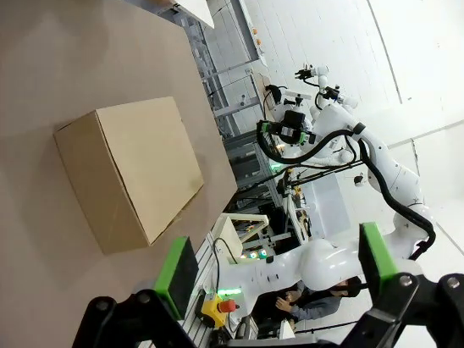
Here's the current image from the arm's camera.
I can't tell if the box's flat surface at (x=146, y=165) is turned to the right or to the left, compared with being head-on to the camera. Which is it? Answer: Right.
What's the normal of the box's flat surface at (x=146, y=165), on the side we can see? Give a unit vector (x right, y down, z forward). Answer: x=0.91, y=-0.28, z=-0.29
